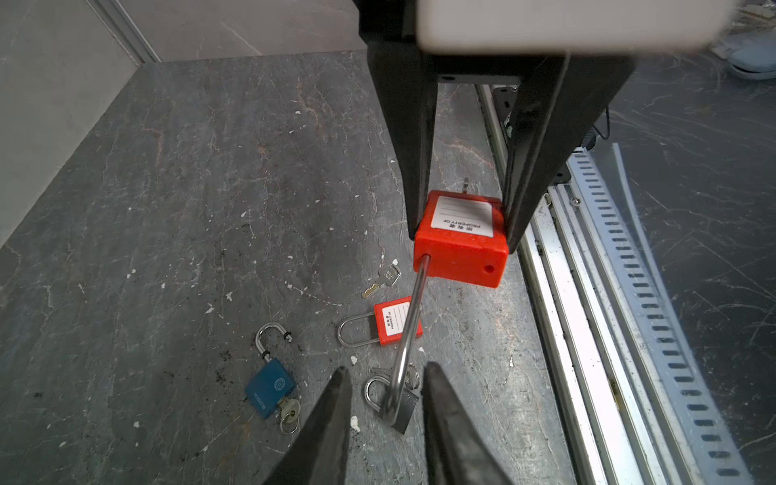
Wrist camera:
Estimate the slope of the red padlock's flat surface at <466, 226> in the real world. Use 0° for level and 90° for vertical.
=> 23°.
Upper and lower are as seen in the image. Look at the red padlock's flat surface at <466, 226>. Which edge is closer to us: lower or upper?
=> Lower.
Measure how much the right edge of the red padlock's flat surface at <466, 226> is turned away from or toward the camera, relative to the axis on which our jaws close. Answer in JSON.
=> {"direction": "toward", "degrees": 2}
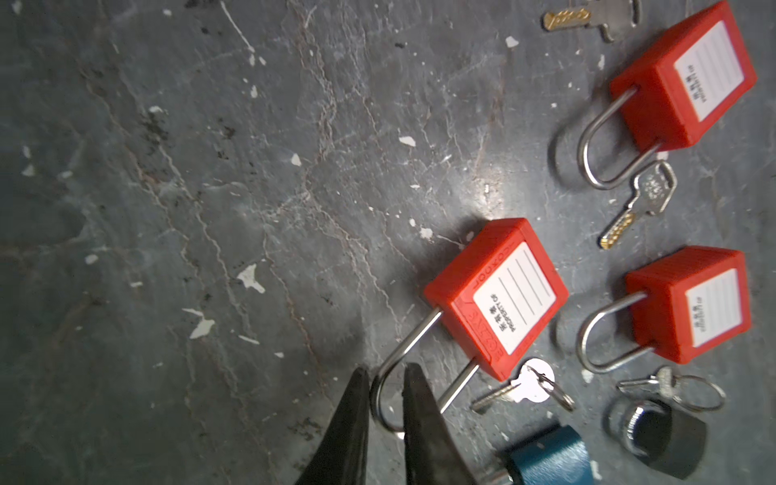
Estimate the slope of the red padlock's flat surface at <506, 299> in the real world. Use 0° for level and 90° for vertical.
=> 9°.
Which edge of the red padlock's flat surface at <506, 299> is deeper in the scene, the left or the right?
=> Right.
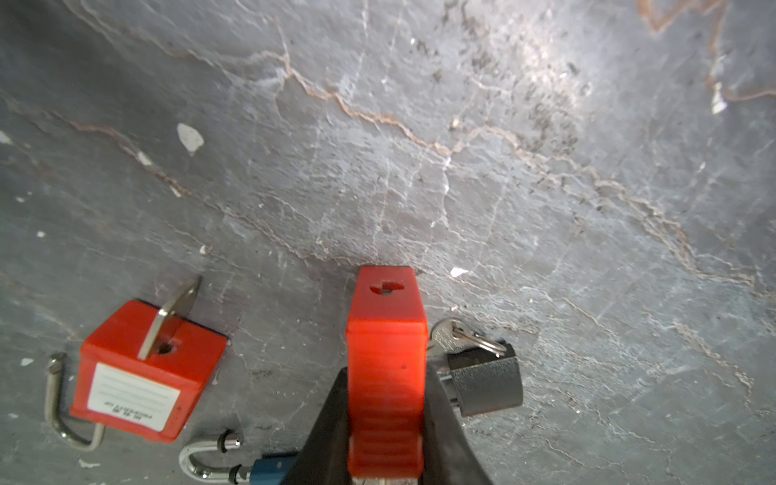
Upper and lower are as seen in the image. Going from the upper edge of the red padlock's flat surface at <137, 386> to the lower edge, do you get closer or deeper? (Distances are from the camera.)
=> Deeper.
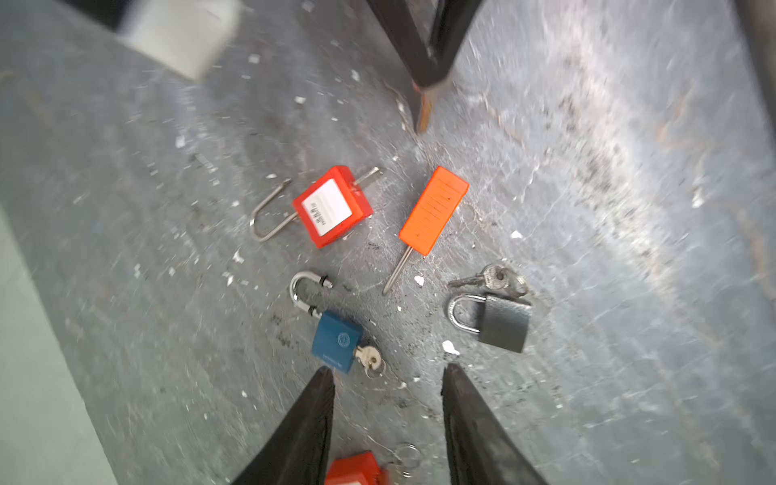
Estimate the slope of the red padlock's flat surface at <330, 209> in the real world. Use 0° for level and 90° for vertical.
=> 1°.
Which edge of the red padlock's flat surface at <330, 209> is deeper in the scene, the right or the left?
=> Left.
